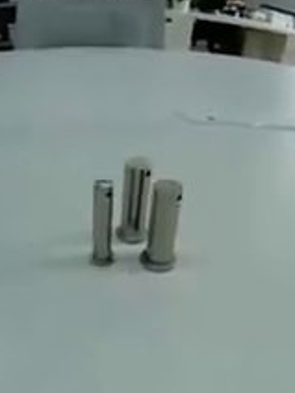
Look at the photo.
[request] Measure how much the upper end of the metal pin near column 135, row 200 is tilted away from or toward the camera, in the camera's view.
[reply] 32° toward.
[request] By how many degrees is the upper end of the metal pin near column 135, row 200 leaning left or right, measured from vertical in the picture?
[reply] 6° right.
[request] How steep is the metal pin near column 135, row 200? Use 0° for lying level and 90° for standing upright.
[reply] 90°.
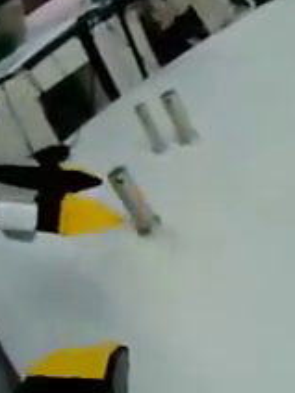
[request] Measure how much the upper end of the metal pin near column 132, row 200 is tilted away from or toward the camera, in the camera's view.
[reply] 29° toward.
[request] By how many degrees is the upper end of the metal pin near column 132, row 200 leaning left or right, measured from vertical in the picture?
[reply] 31° left.
